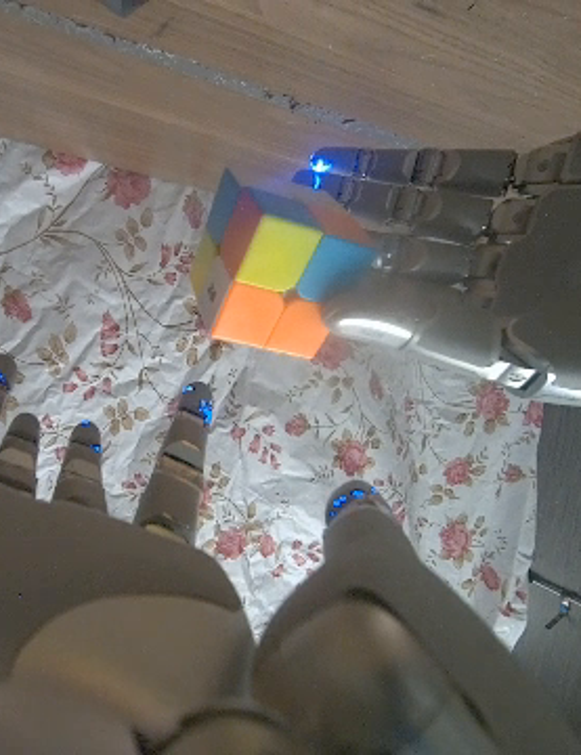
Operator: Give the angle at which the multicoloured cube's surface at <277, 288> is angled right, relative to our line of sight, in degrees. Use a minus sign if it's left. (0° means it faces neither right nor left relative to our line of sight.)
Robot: 19
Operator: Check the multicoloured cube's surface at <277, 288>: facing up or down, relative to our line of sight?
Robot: down
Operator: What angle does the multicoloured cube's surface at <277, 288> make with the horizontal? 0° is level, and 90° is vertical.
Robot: 59°
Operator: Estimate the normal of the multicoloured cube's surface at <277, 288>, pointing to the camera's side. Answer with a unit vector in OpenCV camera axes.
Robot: x=0.30, y=0.60, z=-0.74
